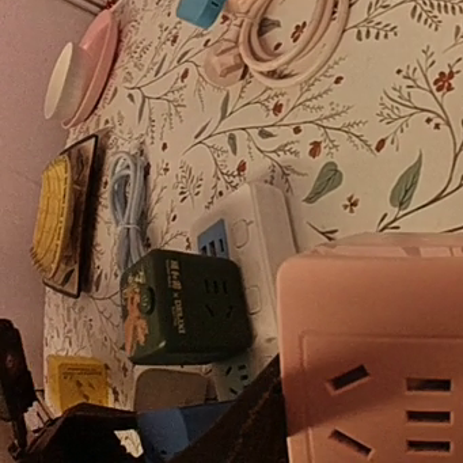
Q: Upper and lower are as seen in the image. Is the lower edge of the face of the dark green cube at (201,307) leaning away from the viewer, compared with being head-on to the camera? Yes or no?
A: no
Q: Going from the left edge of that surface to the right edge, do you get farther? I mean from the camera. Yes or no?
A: yes
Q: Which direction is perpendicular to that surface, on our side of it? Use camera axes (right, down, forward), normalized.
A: x=0.59, y=-0.30, z=-0.75
